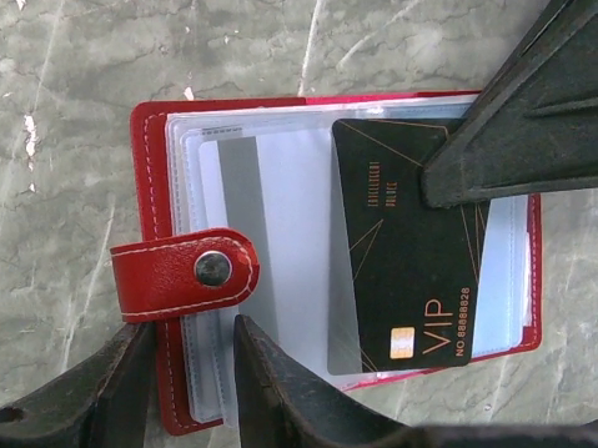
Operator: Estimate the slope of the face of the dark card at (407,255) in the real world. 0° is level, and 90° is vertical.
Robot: 18°
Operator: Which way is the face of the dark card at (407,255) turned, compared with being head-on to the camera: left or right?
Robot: Right
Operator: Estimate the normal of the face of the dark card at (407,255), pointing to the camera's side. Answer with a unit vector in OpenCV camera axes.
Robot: (0.22, 0.06, -0.97)
